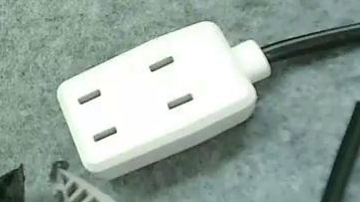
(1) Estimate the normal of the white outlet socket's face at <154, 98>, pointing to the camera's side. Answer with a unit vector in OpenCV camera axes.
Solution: (-0.04, -0.34, -0.94)
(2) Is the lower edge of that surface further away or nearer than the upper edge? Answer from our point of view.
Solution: nearer
